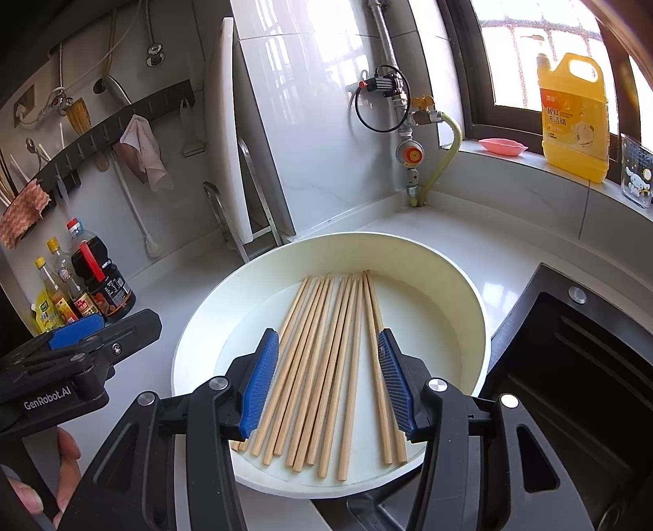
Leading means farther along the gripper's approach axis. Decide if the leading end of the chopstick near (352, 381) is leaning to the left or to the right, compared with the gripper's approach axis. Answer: right
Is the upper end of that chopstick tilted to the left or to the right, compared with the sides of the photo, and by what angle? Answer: 5° right
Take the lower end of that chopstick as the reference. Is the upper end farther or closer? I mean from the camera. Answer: farther
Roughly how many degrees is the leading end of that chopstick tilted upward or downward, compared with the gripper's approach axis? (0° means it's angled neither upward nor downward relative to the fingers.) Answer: 24° up
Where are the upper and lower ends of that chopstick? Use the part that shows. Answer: (360, 279) and (341, 480)
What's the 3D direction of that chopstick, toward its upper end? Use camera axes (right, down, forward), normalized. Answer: (0.14, -0.58, 0.80)
